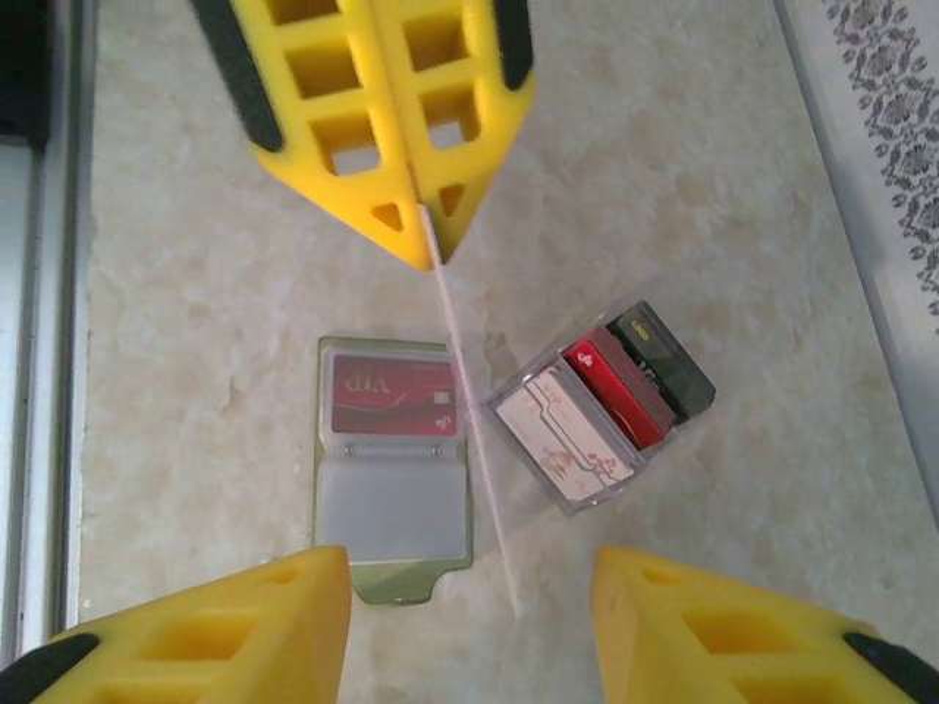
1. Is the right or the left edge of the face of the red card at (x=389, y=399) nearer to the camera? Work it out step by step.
Normal (right, down, forward): [0.31, -0.35, -0.89]
Result: The left edge
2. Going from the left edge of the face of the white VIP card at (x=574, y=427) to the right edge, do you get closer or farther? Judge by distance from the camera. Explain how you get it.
Normal (right, down, forward): [-0.44, 0.35, -0.83]
Result: Closer
